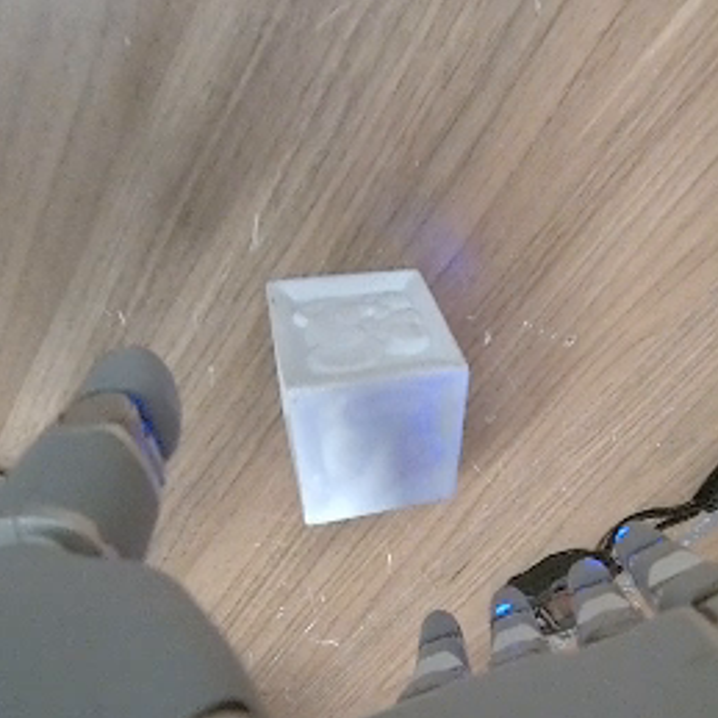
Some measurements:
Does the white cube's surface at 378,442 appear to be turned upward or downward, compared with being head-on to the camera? down
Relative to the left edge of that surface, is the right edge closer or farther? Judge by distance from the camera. farther
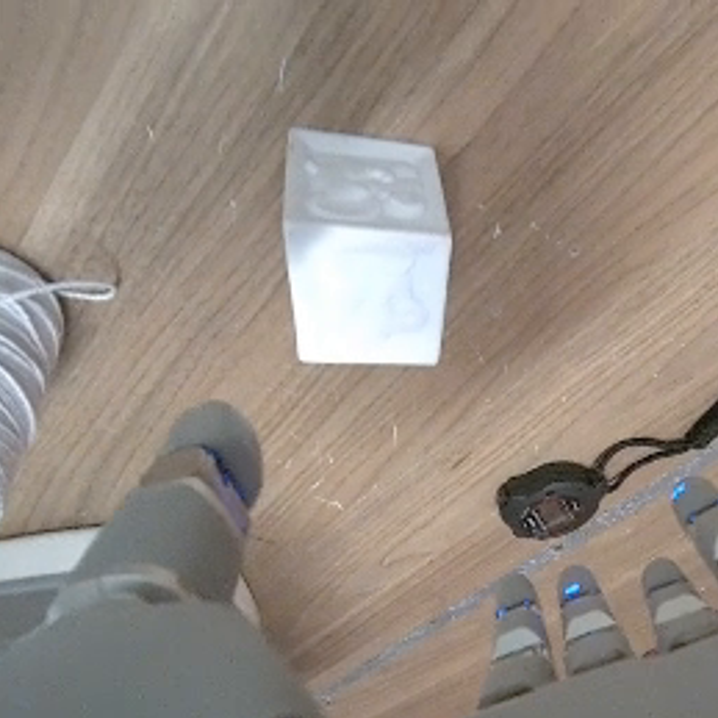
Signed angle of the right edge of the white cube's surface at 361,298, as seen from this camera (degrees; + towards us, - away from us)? -1
